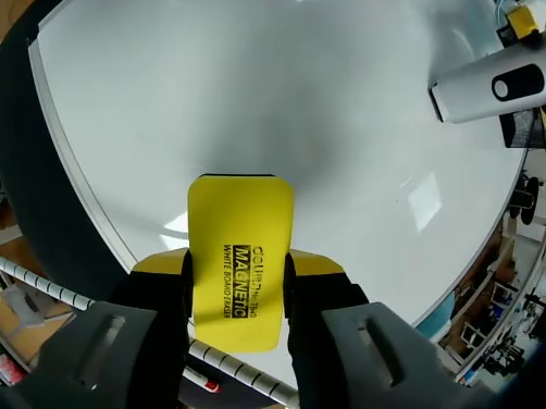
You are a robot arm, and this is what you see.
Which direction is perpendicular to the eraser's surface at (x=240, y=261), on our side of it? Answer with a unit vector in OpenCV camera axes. x=0.14, y=0.18, z=-0.97
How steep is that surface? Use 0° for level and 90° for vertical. 4°
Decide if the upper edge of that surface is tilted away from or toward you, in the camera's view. toward
